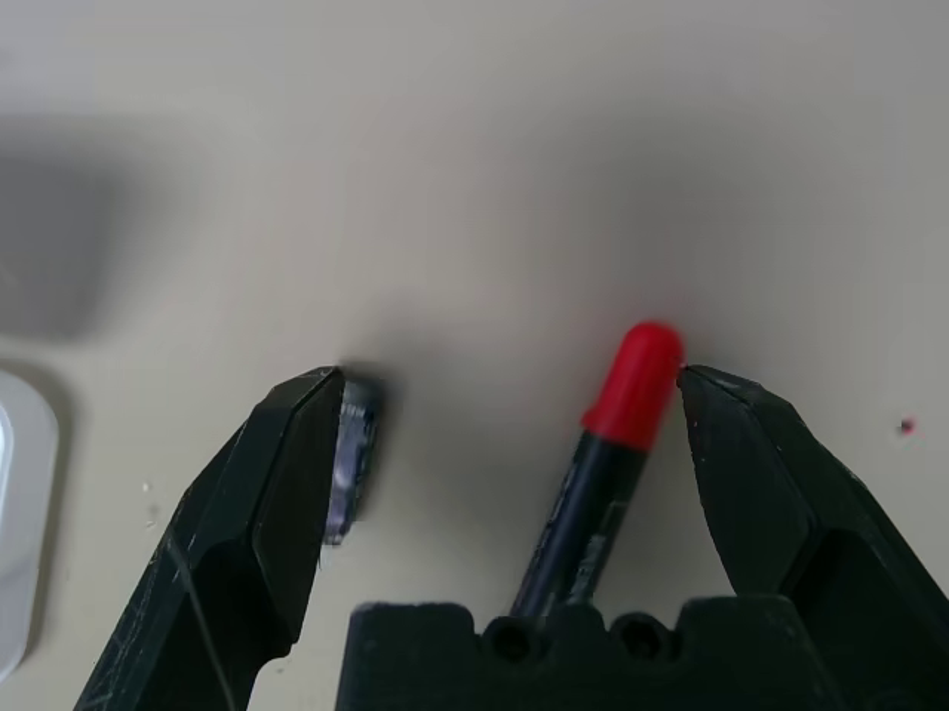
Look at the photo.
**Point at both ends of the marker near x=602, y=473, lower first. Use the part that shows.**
x=539, y=630 and x=662, y=324

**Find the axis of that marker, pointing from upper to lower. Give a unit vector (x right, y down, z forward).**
[-0.35, 0.93, 0.05]

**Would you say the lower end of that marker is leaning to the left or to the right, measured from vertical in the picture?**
Left.

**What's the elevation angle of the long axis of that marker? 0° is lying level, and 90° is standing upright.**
1°.

